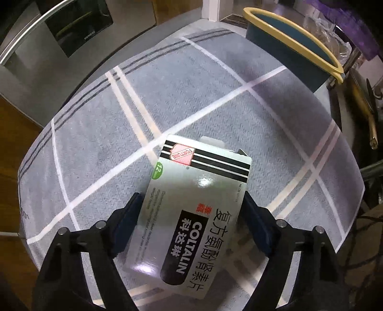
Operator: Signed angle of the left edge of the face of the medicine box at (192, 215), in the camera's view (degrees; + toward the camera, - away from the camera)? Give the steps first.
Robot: Normal (right, down, forward): x=-0.03, y=-0.28, z=-0.96
Result: -1
